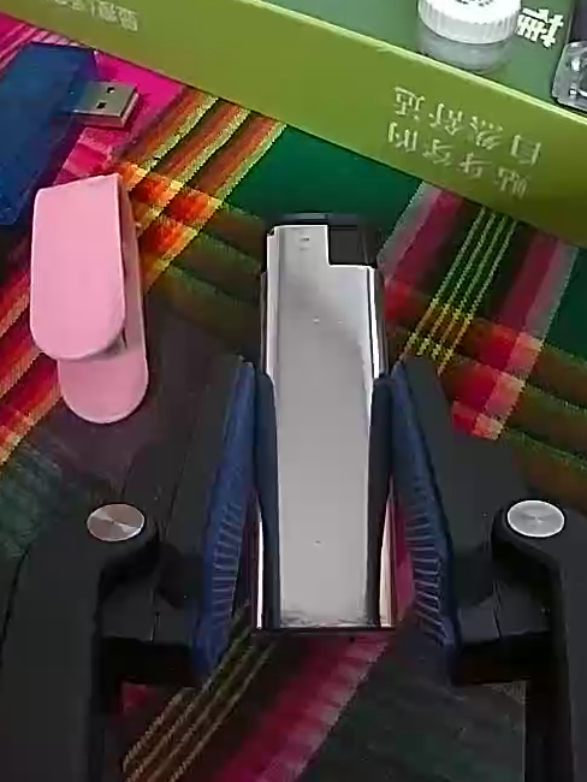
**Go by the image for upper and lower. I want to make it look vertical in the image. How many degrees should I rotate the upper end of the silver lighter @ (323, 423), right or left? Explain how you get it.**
Ends: upper (318, 214); lower (328, 631)
Result: Turn it 1° right.

